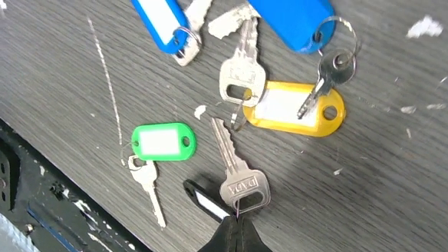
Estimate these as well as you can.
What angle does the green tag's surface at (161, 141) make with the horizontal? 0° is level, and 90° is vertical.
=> 4 deg
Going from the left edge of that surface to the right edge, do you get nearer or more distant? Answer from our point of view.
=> Nearer
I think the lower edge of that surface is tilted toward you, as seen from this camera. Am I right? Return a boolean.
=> False
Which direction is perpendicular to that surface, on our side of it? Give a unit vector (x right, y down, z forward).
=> [-0.48, 0.10, -0.87]
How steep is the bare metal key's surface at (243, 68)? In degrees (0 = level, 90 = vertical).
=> 3 deg
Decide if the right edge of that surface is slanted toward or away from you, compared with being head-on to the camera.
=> Toward
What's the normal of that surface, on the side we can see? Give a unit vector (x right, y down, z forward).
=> [-0.53, 0.09, -0.84]
